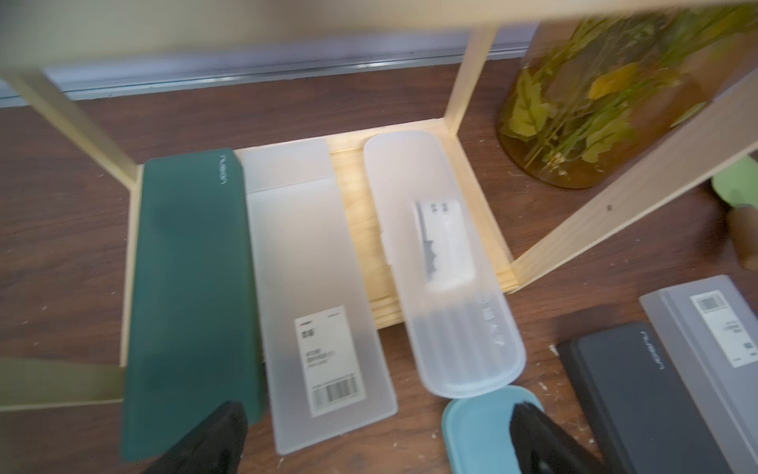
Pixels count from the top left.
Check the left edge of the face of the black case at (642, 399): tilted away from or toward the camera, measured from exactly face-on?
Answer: toward
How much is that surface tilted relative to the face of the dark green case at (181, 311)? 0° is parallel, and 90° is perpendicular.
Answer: 1°
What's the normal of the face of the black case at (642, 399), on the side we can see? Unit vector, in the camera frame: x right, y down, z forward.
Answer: (0.09, -0.42, -0.90)
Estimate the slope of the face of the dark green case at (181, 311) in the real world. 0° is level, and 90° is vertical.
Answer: 1°
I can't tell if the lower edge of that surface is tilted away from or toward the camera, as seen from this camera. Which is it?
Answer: toward
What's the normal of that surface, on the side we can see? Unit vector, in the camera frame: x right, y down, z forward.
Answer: (0.08, -0.43, -0.90)
